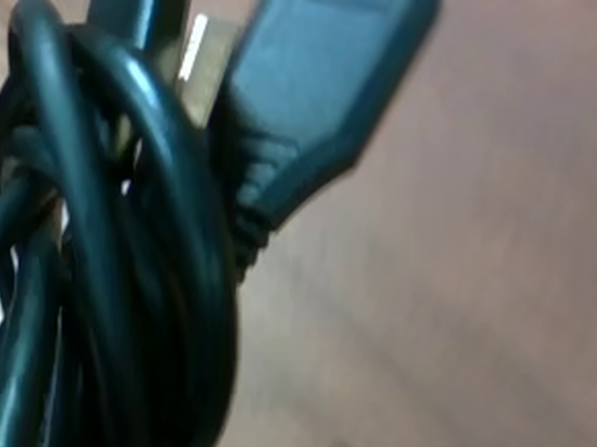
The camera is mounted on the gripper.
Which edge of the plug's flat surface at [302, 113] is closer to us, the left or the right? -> right
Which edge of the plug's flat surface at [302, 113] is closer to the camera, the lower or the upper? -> lower
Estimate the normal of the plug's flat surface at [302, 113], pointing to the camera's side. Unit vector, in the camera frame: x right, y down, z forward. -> (-0.14, -0.09, -0.99)
